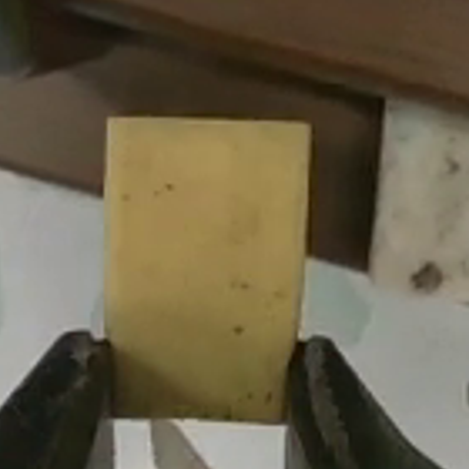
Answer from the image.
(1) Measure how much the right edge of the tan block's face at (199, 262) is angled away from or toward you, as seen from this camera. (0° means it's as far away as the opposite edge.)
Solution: 0°
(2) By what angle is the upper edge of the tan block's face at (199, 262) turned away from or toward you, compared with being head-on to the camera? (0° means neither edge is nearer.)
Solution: 2° toward
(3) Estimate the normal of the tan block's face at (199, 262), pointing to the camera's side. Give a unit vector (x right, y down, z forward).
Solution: x=0.02, y=0.02, z=-1.00
